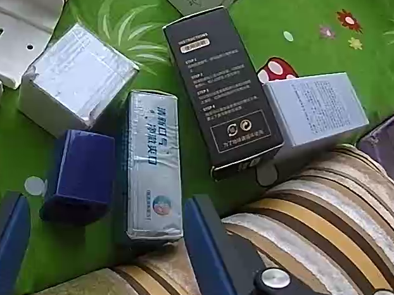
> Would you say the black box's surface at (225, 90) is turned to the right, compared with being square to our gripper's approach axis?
No.
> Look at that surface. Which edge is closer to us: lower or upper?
The lower edge.
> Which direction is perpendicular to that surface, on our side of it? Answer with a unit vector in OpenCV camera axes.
[-0.01, -0.22, -0.98]
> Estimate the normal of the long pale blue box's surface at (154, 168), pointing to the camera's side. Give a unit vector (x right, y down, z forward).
[0.44, -0.33, -0.83]
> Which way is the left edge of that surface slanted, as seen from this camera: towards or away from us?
Towards us.
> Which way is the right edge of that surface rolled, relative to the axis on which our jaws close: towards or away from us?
Away from us.
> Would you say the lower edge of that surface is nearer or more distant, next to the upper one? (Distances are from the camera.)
Nearer.
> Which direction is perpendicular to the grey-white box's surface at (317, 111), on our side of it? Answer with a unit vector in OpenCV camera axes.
[0.45, -0.35, -0.82]
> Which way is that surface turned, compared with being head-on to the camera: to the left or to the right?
To the right.
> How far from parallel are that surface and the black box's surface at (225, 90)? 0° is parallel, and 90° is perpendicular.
29°.
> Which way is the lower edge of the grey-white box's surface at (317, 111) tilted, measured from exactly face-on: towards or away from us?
Towards us.
